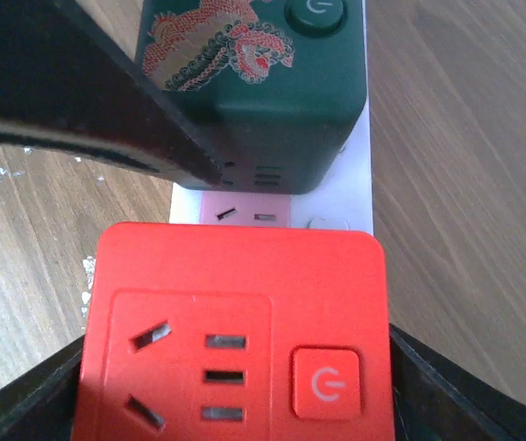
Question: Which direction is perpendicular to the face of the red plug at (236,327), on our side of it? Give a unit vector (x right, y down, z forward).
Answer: (0.03, -0.26, -0.97)

